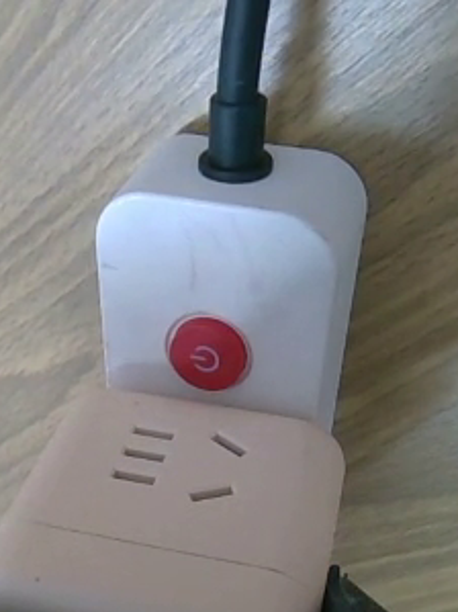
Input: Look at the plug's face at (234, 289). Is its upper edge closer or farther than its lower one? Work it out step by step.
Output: Normal (right, down, forward): [-0.30, 0.44, -0.85]
Result: closer
